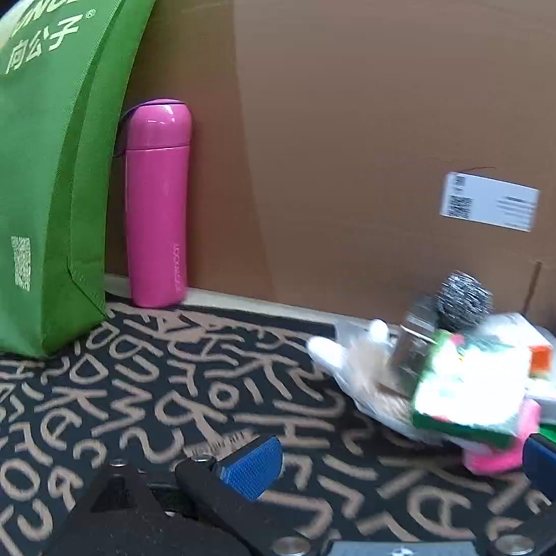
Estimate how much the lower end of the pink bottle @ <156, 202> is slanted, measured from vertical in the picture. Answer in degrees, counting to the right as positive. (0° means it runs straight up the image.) 2
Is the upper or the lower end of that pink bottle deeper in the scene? Lower.
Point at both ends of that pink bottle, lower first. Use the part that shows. <165, 306> and <159, 99>
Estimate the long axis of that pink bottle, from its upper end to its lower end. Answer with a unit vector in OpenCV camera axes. [0.00, 0.93, 0.37]
